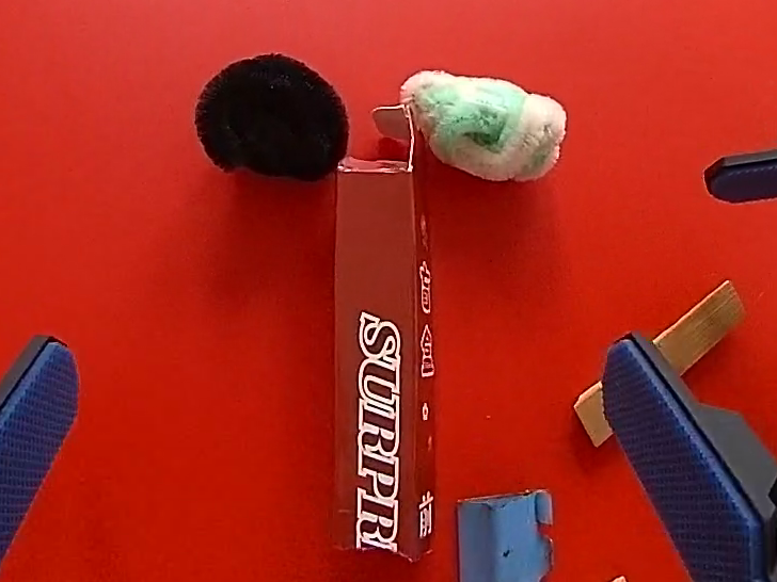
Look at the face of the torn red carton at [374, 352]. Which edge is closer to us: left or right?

left

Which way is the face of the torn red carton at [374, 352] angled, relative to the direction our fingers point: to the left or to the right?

right

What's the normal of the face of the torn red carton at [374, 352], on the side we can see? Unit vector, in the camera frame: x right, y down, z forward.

(0.26, -0.17, -0.95)

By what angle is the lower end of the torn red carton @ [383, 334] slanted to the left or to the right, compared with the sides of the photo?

1° right

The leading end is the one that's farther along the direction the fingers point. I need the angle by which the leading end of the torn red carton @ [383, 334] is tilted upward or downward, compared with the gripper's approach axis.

55° up

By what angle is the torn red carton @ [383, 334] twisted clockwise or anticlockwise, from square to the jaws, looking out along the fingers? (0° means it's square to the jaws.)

0°

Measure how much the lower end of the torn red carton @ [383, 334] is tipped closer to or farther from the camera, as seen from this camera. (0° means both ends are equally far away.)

6° closer

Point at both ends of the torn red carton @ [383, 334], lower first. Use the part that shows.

[384, 559] and [378, 108]

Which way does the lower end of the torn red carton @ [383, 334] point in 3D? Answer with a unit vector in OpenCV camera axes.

(0.02, 0.99, -0.16)

